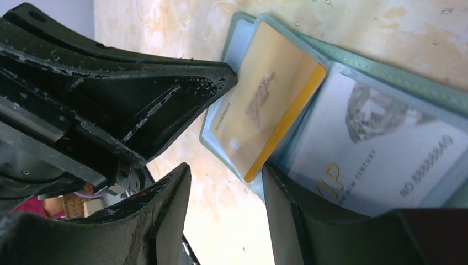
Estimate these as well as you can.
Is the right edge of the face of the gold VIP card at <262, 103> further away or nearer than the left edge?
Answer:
Nearer.
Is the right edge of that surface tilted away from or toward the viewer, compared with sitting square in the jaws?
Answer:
Toward the viewer.
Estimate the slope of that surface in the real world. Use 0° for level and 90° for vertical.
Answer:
5°.
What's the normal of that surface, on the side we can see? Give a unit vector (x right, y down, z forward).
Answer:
[-0.79, 0.04, -0.61]
